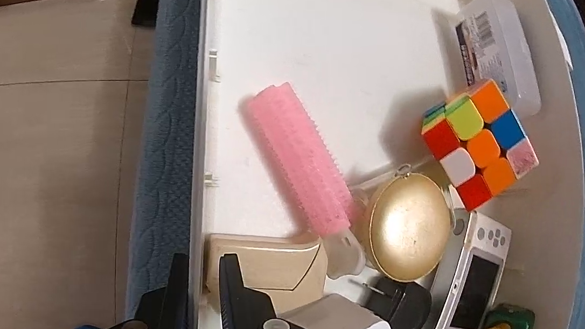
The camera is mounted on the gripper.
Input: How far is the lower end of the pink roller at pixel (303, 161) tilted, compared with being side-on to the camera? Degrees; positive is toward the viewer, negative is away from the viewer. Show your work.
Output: Ends: lower (339, 234); upper (264, 89)
Axis, upper to lower (right, down, forward): [0.47, 0.88, -0.02]
Result: 1
